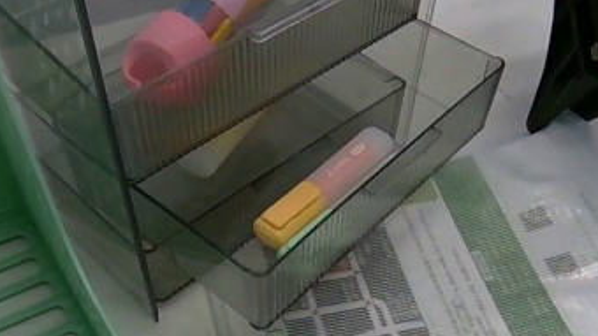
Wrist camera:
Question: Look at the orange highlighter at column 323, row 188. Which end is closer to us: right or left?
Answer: Left.

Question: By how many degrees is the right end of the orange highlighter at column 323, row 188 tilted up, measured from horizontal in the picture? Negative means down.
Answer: 39

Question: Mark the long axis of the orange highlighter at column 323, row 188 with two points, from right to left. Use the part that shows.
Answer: column 389, row 135 and column 260, row 240

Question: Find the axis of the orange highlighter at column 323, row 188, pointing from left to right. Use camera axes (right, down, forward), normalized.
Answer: x=0.64, y=-0.48, z=0.59

